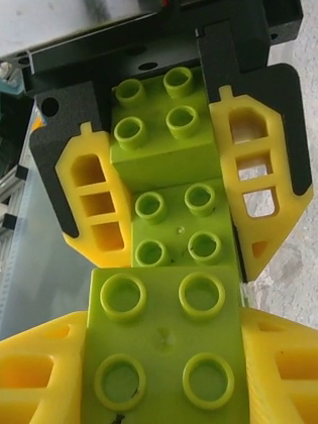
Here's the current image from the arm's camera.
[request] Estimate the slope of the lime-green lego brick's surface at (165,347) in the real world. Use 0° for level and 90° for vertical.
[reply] 46°
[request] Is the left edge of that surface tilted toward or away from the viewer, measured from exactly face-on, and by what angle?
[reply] 3° away
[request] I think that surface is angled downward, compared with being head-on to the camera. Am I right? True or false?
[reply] False
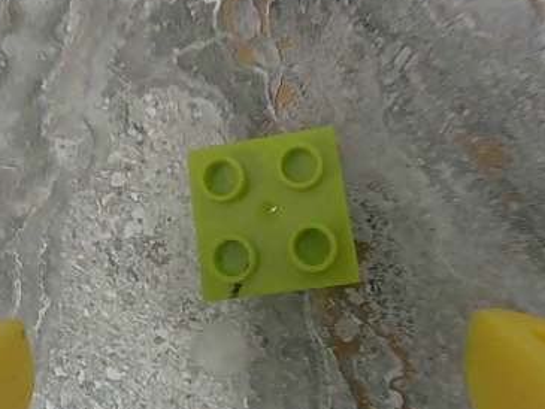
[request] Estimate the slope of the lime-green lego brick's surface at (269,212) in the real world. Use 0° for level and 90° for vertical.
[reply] 3°
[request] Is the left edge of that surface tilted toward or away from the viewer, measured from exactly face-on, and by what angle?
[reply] 6° away
